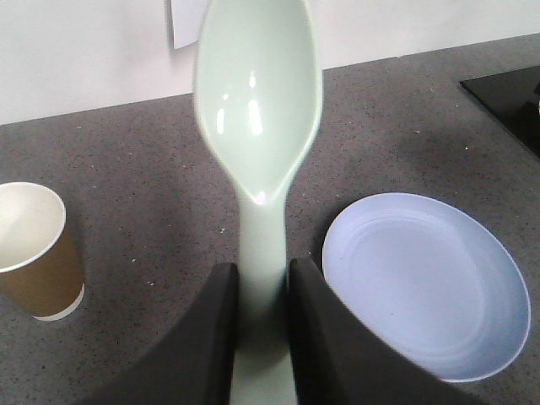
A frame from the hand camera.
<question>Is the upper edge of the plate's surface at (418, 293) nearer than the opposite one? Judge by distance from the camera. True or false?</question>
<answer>False.</answer>
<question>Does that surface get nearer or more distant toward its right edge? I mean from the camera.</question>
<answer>More distant.</answer>
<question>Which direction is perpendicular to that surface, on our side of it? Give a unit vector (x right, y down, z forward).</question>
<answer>x=0.12, y=-0.59, z=-0.80</answer>
